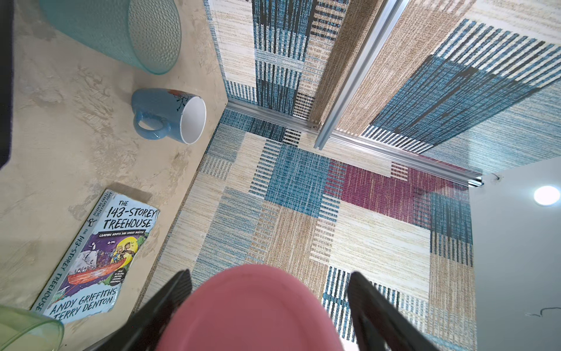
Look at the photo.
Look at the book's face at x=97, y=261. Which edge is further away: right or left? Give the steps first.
Normal (right, down, forward): [0.95, 0.28, -0.12]
Result: right
